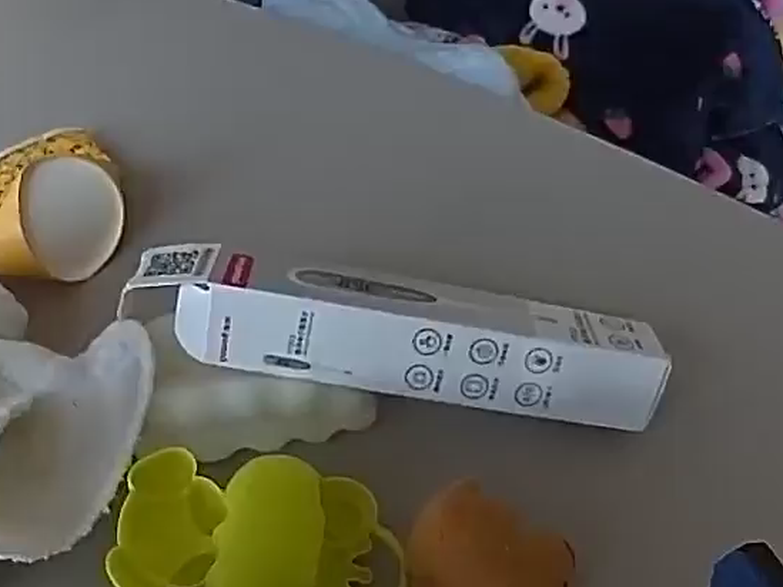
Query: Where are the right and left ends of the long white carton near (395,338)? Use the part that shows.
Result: (666,388) and (123,286)
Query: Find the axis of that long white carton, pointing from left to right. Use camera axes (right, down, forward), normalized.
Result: [0.98, 0.19, 0.08]
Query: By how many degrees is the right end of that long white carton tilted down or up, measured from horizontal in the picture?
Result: 11° down
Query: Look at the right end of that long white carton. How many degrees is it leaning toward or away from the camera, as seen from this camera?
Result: 6° away from the camera
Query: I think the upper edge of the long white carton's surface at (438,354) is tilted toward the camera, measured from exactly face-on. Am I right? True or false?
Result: true
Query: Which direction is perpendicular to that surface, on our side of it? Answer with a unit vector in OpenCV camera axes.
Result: [0.02, 0.37, -0.93]
